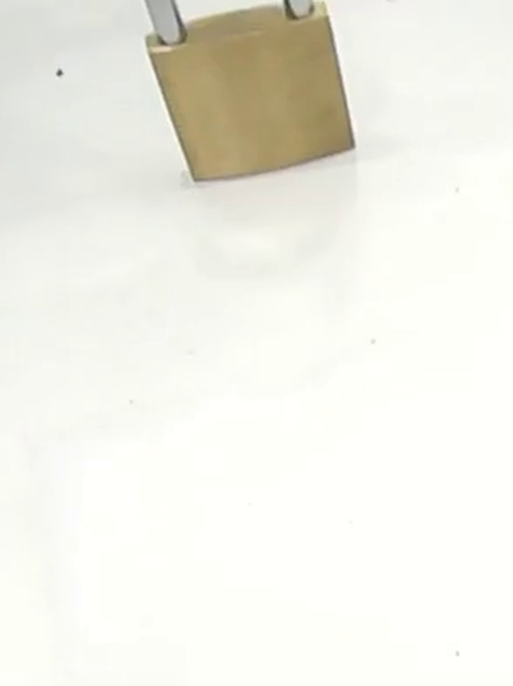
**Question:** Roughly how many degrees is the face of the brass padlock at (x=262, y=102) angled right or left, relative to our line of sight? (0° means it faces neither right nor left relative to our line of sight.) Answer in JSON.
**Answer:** {"direction": "right", "degrees": 2}

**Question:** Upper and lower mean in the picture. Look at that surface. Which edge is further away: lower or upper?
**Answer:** lower

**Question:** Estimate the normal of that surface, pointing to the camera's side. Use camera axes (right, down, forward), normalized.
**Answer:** x=0.04, y=0.53, z=-0.85

